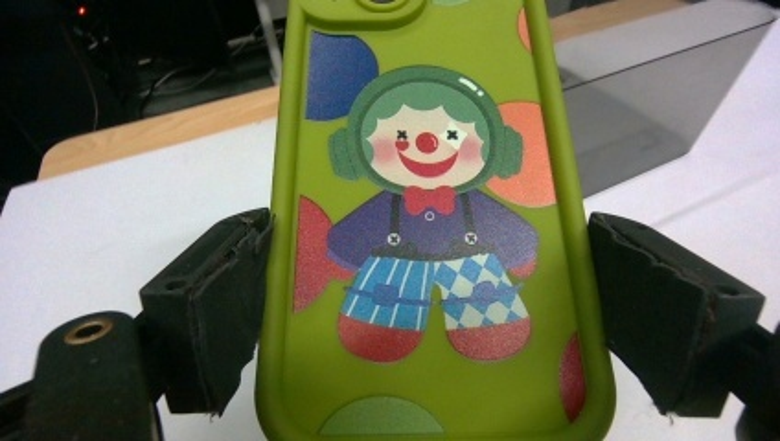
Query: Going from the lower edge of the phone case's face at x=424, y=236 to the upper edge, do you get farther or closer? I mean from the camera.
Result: farther
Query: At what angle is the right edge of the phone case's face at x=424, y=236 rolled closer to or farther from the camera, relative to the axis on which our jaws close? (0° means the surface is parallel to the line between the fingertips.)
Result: closer by 1 deg
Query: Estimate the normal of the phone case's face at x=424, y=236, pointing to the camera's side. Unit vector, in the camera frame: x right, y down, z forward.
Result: x=-0.02, y=-0.27, z=-0.96
